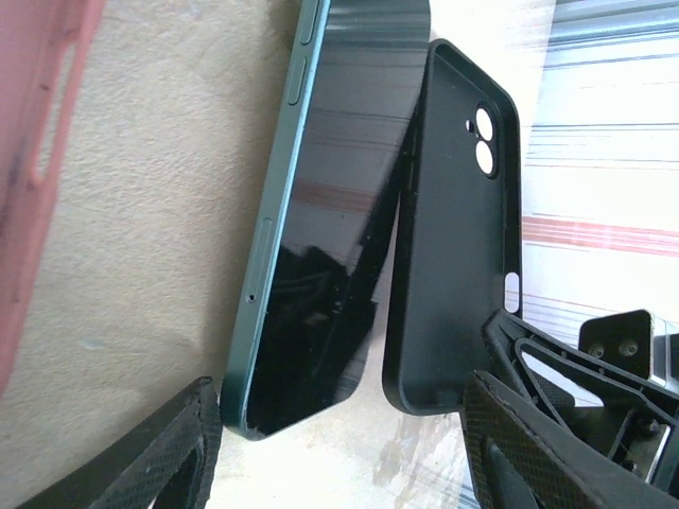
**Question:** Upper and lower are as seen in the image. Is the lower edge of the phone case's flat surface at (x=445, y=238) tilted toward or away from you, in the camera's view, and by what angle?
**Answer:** 2° toward me

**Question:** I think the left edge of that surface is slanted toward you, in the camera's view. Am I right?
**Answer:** yep

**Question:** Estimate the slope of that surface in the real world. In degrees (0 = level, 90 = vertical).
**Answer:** 12°

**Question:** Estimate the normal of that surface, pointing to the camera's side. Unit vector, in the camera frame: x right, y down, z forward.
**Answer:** (0.76, 0.01, -0.65)

